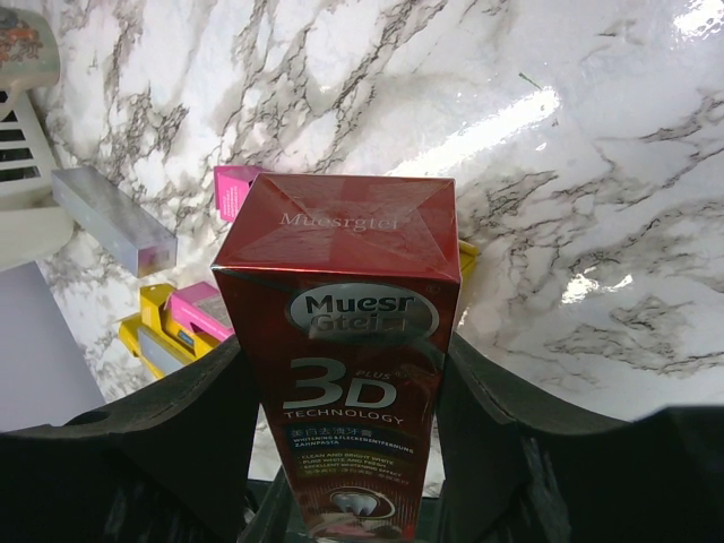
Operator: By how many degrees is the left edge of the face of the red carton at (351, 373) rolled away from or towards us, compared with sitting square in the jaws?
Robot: 5 deg away
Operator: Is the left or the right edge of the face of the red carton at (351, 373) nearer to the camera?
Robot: Right
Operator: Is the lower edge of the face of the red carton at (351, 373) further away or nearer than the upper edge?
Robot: Further away
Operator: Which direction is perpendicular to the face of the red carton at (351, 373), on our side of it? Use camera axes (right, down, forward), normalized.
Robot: x=-0.09, y=0.68, z=-0.73
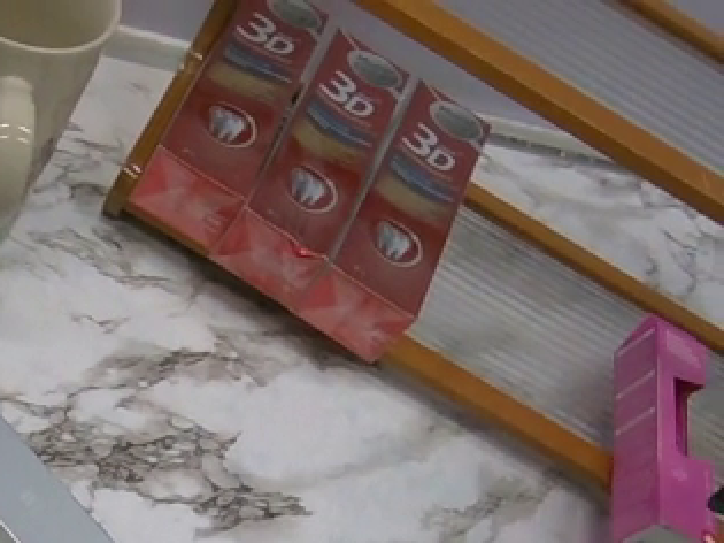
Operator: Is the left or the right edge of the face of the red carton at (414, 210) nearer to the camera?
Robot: Left
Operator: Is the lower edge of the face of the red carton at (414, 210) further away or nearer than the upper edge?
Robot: Nearer
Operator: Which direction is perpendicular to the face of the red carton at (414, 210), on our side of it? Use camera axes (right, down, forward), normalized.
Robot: x=0.54, y=-0.59, z=-0.60
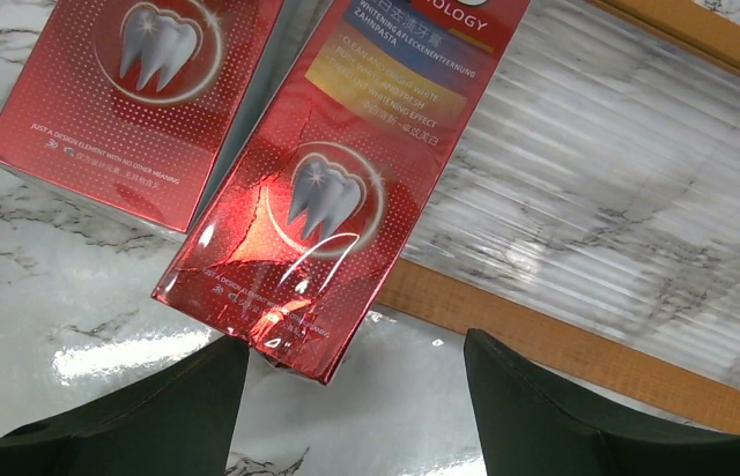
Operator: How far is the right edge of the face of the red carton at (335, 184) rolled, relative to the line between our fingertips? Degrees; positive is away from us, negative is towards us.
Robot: 11
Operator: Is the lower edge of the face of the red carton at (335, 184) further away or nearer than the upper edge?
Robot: Nearer
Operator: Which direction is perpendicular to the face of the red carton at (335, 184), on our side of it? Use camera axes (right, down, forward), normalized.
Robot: x=0.18, y=-0.19, z=-0.97
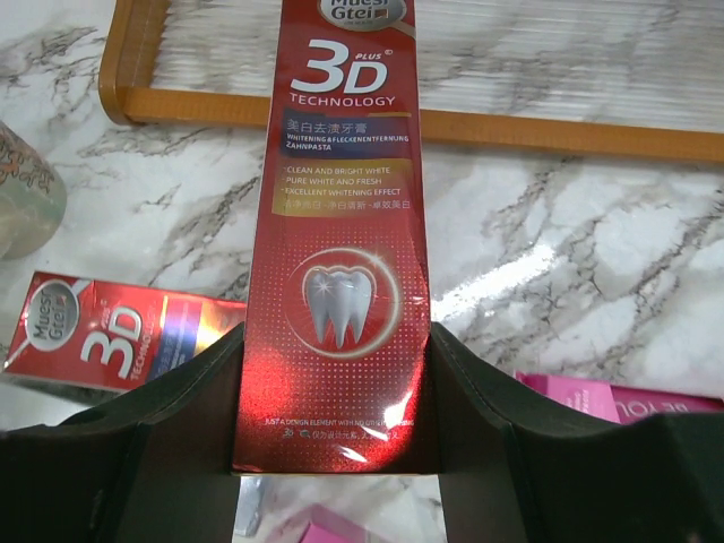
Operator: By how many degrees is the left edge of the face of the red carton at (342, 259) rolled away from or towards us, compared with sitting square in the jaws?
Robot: 5 deg towards
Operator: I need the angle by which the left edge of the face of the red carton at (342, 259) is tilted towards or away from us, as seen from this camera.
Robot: 2 deg towards
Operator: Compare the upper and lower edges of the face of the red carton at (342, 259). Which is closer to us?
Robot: Lower
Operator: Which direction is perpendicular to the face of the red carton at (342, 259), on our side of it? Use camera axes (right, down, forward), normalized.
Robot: x=0.08, y=-0.40, z=-0.91
